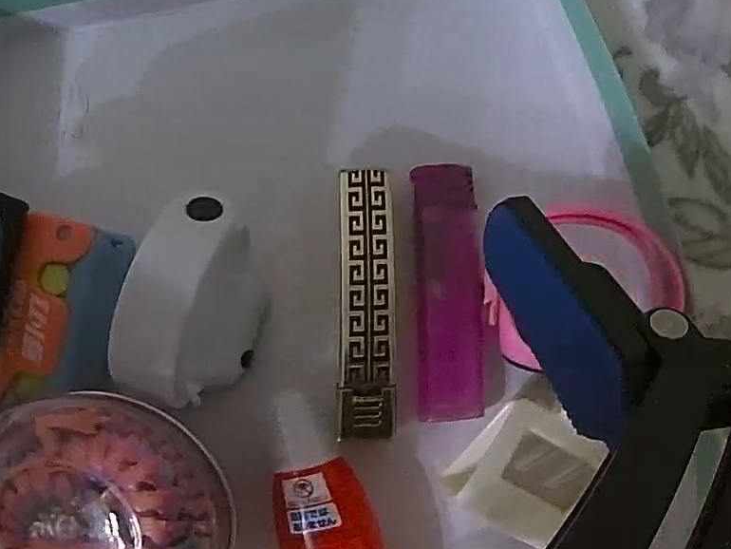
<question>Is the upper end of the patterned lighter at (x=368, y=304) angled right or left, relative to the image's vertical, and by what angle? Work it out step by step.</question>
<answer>Ends: upper (x=361, y=168); lower (x=369, y=439)
Result: Left by 2 deg.</answer>
